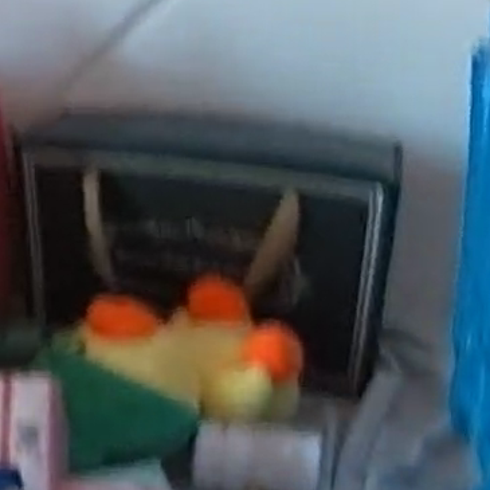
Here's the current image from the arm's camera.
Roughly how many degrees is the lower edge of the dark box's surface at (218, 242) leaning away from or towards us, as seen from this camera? away by 17 degrees
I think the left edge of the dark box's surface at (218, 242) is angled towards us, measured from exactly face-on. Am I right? nope
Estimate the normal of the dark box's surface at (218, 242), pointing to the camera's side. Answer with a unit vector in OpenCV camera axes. x=-0.16, y=0.28, z=-0.95
